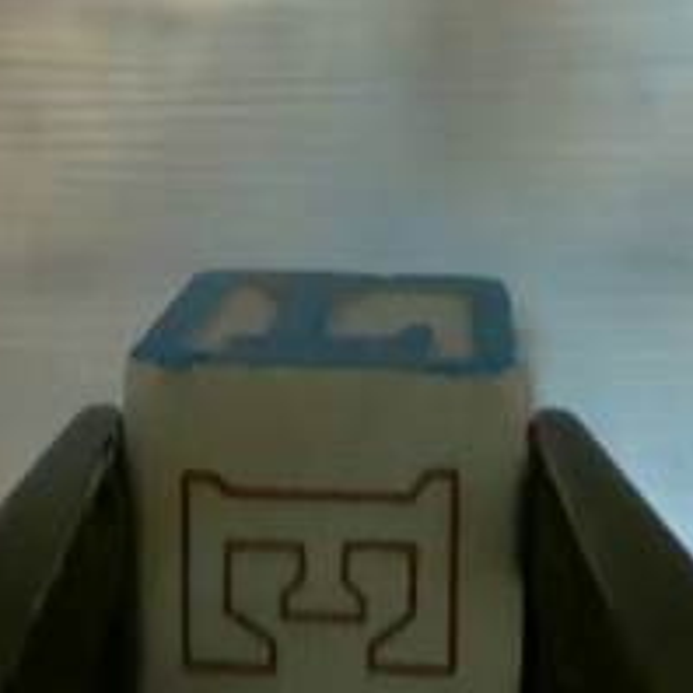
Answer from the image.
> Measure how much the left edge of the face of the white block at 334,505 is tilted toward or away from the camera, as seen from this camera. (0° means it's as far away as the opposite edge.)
away from the camera by 3 degrees
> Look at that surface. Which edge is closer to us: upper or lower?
the upper edge
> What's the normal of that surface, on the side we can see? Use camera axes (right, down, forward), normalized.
[-0.04, 0.27, -0.96]
